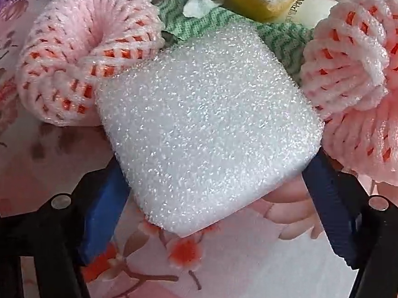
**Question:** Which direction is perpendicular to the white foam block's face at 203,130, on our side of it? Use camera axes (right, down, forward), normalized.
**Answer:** [-0.05, -0.20, -0.98]

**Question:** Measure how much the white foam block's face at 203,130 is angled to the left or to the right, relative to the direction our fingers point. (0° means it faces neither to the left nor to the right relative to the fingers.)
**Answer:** 1° right

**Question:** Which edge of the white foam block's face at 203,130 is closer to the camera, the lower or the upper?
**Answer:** lower

